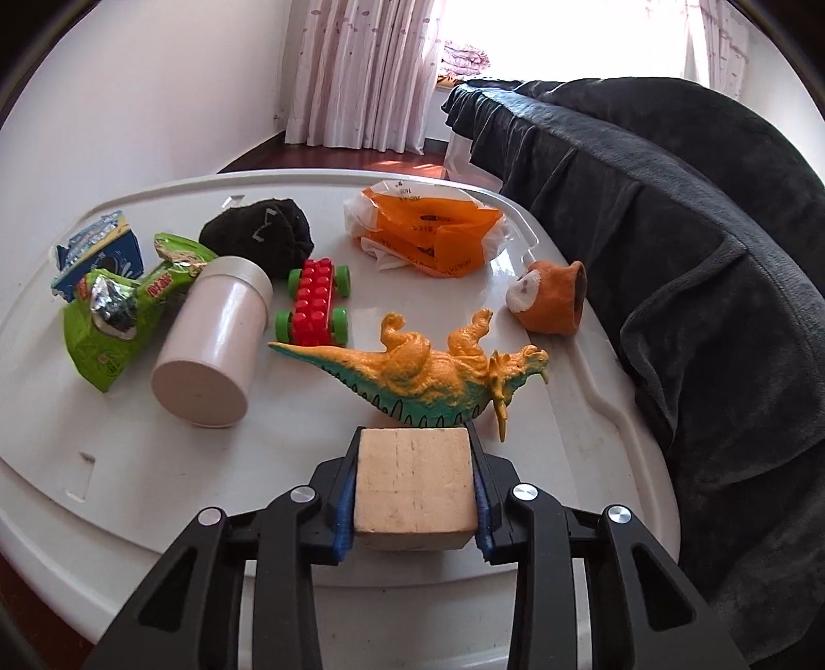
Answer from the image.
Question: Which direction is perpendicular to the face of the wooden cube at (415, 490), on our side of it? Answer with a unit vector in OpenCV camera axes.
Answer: (0.00, -0.78, -0.62)

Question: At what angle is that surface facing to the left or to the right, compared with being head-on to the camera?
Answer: 0 degrees

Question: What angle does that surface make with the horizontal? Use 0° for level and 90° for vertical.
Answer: 12 degrees

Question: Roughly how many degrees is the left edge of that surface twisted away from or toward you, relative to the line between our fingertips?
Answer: 0 degrees

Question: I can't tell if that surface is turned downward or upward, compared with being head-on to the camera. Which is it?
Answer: upward

